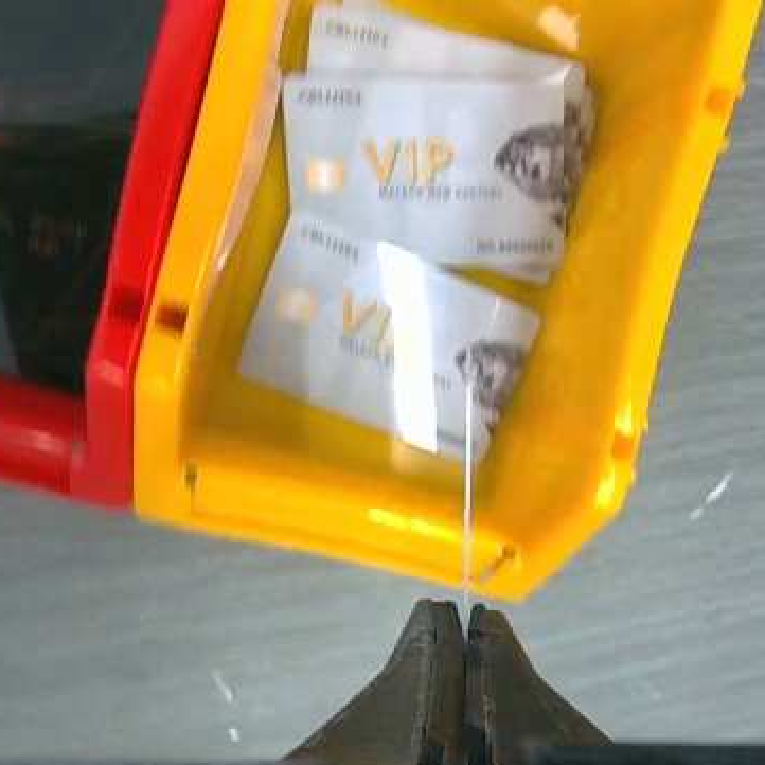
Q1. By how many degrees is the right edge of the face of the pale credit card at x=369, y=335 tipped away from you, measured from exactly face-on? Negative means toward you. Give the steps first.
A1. Normal (right, down, forward): [0.07, 0.08, -0.99]
Result: 3

